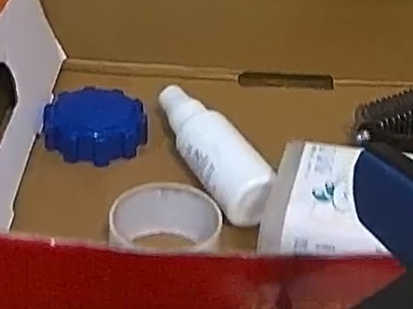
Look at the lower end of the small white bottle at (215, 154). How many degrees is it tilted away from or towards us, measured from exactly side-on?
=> Towards us by 47 degrees
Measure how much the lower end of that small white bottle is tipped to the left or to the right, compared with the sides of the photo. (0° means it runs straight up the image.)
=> To the right by 37 degrees
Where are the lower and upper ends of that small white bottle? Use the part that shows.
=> (265, 220) and (165, 87)
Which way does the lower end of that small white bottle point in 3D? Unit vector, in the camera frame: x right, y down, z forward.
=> [0.41, 0.56, -0.72]
